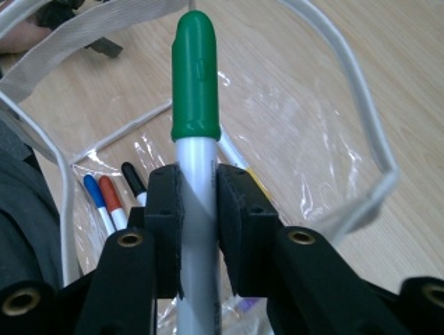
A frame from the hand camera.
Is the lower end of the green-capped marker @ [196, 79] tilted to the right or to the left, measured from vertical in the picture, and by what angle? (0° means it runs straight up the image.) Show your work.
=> Ends: lower [198, 141]; upper [193, 10]
Result: right by 2 degrees
